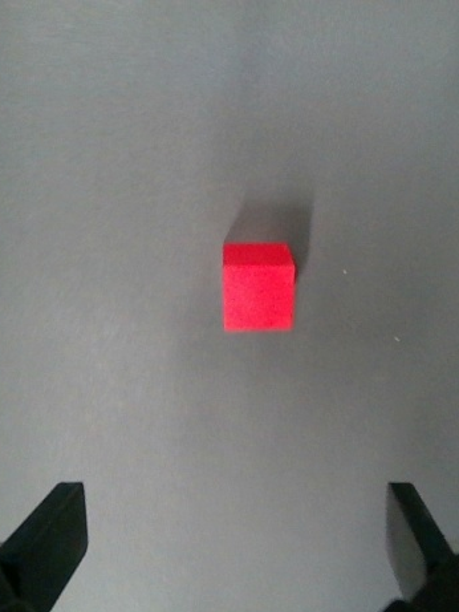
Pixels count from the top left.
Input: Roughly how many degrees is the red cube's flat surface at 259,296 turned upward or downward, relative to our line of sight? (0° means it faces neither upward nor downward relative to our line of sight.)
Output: downward by 24°
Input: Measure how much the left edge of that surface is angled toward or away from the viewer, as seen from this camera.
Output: toward the viewer by 3°
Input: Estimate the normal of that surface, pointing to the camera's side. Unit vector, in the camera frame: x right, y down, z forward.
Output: x=0.00, y=0.42, z=-0.91
